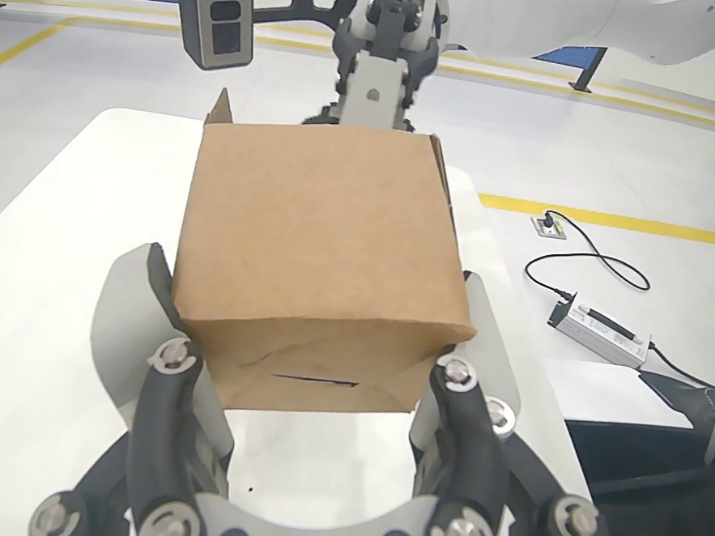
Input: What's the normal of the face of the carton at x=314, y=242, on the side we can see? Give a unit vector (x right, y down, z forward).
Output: x=0.12, y=-0.50, z=-0.86
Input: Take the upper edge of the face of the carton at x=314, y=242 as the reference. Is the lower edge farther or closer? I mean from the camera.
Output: Closer
